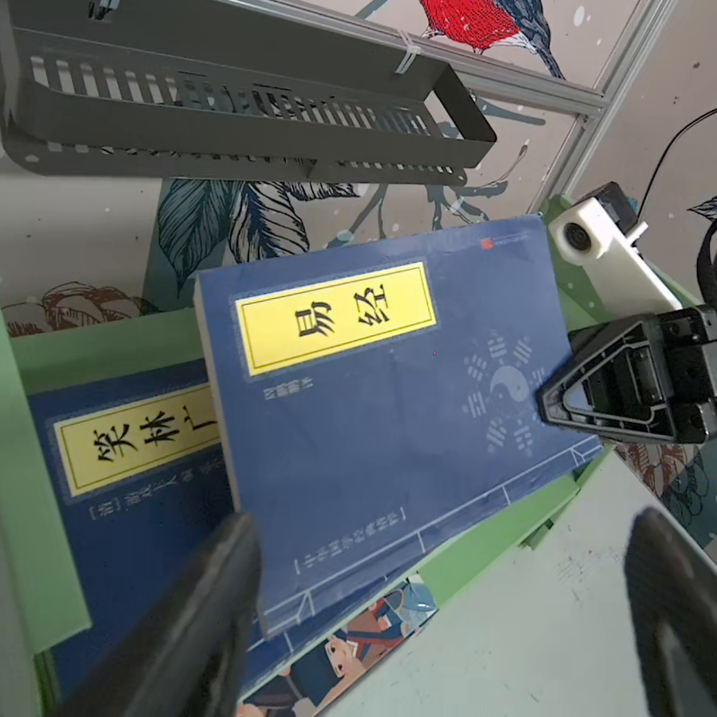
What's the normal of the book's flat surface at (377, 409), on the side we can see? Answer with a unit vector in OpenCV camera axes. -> [0.37, -0.08, -0.92]
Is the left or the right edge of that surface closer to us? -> The left edge
